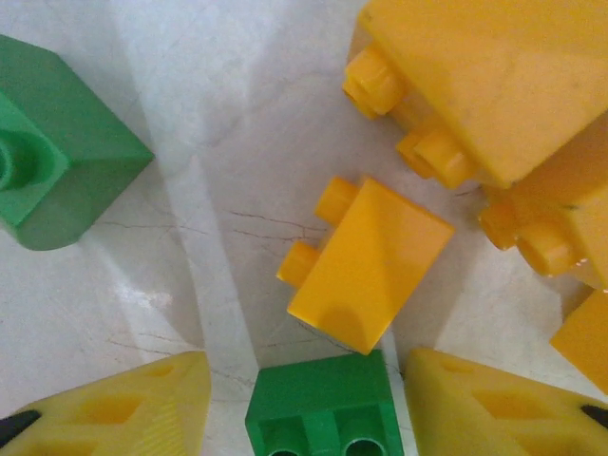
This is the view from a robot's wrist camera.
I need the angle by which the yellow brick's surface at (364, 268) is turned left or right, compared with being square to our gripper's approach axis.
left by 5 degrees
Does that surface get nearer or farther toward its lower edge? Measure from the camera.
farther
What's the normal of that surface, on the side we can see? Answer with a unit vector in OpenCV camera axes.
(-0.08, 0.22, -0.97)
